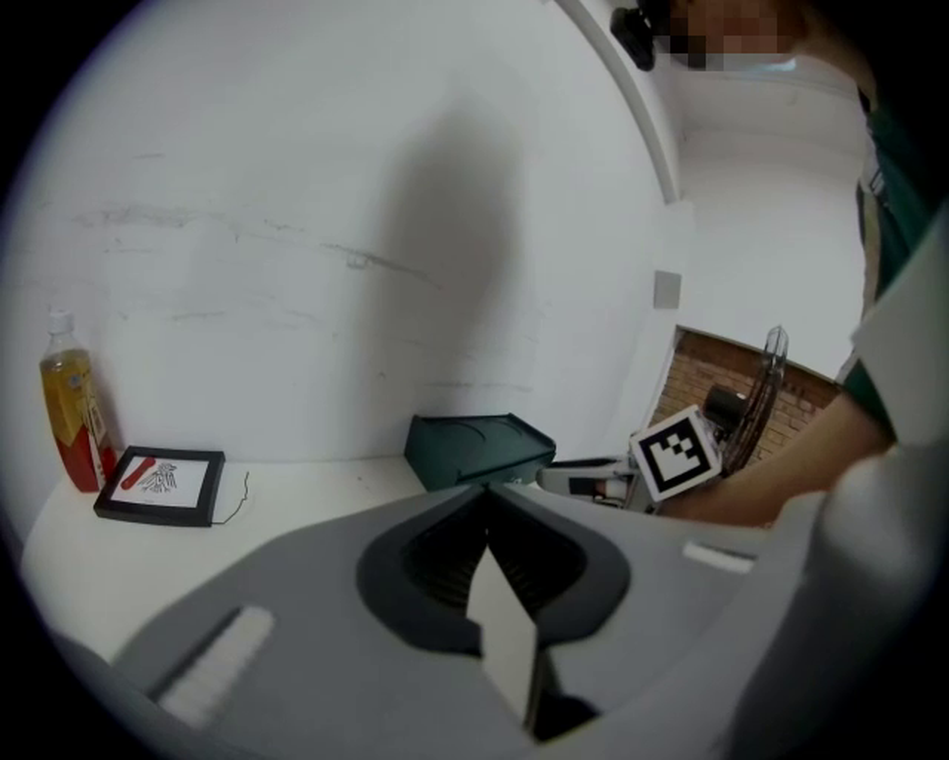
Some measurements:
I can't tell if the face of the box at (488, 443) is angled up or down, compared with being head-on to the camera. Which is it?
up
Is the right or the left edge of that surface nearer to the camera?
left
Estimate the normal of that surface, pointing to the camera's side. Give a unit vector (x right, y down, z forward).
[0.32, -0.91, -0.26]
